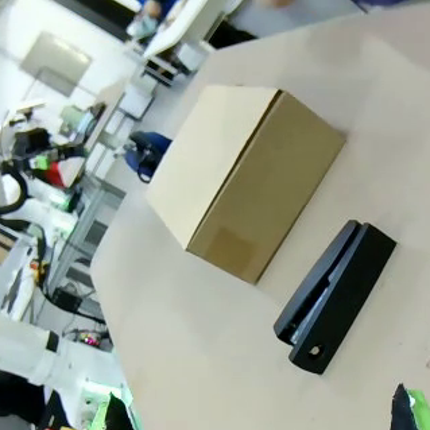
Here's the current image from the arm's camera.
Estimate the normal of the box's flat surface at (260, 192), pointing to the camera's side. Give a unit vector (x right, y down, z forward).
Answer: [0.30, 0.22, -0.93]
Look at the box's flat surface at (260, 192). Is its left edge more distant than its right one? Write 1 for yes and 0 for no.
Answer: 0
